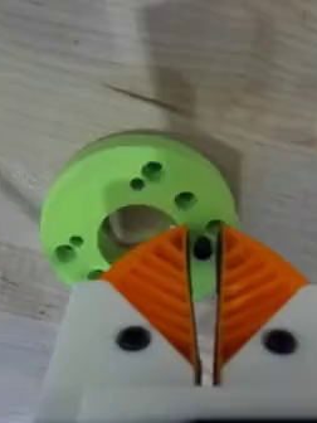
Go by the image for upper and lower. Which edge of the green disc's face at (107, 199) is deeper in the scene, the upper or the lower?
lower
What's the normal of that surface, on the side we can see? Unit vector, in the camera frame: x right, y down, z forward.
[-0.05, 0.47, -0.88]
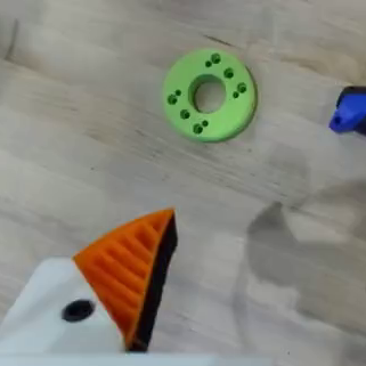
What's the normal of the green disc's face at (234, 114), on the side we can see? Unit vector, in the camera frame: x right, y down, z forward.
[-0.30, -0.02, -0.95]
